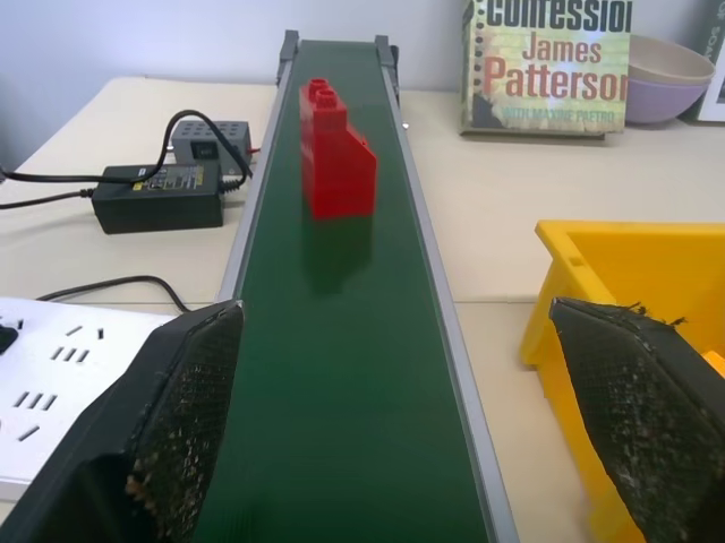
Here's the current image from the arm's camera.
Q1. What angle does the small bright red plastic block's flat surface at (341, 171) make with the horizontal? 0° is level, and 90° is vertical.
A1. 88 deg.

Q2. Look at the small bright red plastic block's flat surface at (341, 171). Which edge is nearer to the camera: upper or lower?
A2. The upper edge.

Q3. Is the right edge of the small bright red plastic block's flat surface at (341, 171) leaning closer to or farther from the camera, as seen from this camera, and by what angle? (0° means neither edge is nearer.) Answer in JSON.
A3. {"direction": "farther", "degrees": 13}

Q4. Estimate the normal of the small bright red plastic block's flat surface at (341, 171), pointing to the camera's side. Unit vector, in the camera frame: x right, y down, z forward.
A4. (0.24, 0.61, -0.76)

